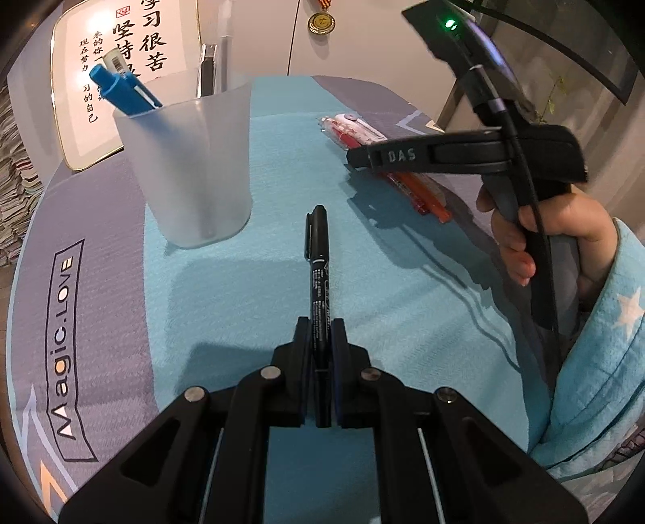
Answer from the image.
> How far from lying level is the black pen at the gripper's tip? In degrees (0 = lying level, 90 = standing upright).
2°
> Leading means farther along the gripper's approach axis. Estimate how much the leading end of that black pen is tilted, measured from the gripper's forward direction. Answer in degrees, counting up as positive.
45
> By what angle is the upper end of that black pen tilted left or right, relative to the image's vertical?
2° left
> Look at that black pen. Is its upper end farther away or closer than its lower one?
Farther away
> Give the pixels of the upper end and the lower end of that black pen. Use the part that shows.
(317, 205) and (323, 427)
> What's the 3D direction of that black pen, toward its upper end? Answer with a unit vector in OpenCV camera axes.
[-0.03, -0.87, 0.50]
